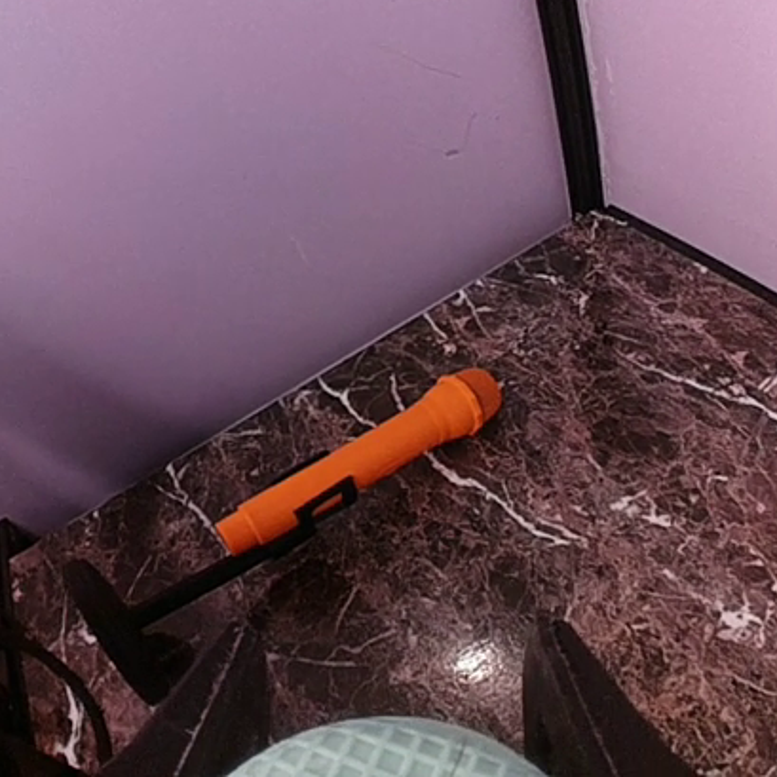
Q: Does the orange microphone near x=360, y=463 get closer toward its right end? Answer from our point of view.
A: Nope
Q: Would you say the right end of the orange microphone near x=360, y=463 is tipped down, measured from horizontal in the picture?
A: Nope
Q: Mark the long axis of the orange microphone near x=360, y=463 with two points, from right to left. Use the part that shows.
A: x=496, y=382 and x=221, y=540
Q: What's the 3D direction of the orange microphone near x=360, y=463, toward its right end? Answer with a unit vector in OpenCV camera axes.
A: (0.80, -0.44, 0.41)
